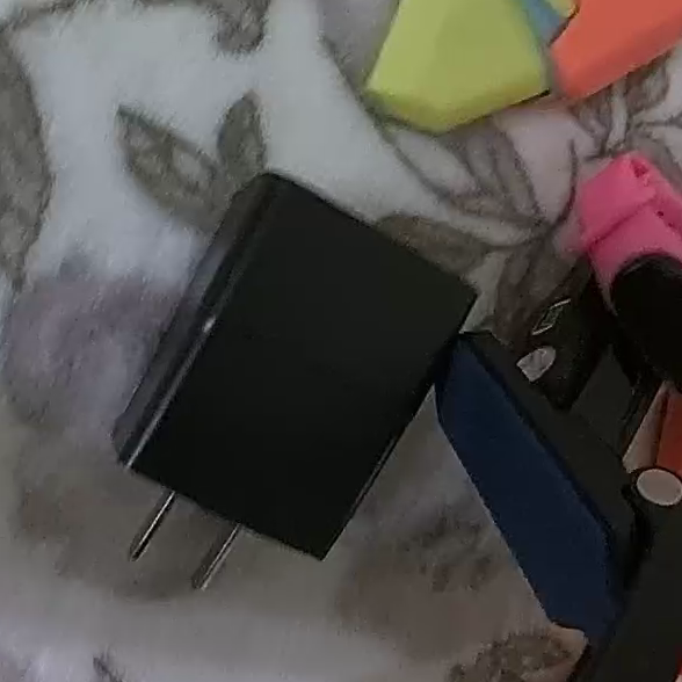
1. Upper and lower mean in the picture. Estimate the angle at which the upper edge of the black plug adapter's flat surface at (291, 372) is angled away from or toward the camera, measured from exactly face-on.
Toward the camera by 8°.
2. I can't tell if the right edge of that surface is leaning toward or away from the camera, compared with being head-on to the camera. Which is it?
Away from the camera.
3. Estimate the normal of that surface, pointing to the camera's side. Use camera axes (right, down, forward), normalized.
(0.33, 0.08, -0.94)
